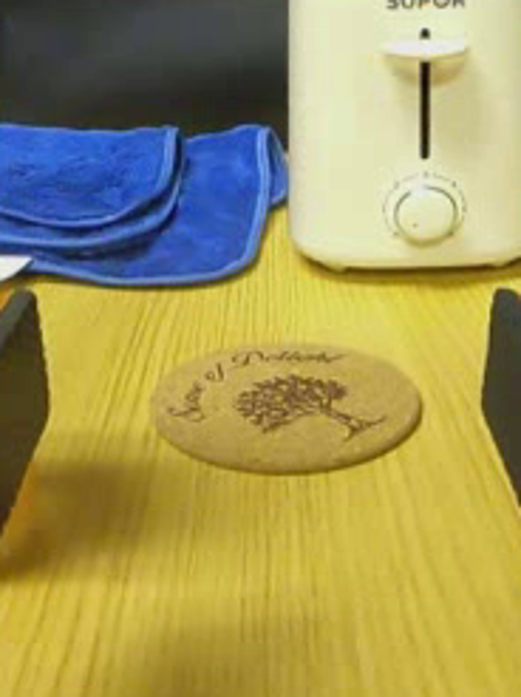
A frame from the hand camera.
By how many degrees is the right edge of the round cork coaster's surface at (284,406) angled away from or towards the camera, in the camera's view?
2 degrees towards
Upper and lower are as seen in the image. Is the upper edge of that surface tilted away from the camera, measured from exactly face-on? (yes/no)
yes
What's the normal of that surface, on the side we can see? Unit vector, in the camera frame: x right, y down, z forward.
(-0.02, -0.85, -0.53)
